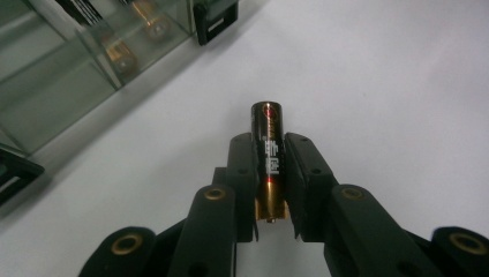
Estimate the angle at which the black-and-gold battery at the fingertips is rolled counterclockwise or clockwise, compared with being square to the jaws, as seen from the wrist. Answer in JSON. {"direction": "counterclockwise", "degrees": 4}
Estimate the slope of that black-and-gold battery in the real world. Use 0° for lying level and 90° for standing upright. 7°
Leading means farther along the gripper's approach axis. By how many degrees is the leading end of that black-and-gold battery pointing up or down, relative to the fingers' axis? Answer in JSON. {"direction": "up", "degrees": 62}
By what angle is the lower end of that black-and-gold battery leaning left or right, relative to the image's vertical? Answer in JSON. {"direction": "right", "degrees": 4}
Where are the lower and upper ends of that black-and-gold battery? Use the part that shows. (274,222) and (265,101)
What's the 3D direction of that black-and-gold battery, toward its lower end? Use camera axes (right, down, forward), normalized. [0.06, 0.98, -0.18]
